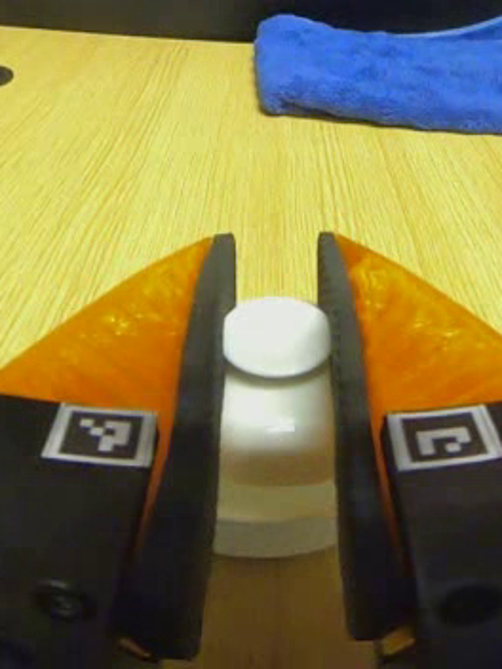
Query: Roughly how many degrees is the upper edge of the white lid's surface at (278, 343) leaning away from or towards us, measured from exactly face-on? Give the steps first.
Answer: Normal (right, down, forward): (0.01, -0.62, -0.79)
Result: Away by 37 degrees
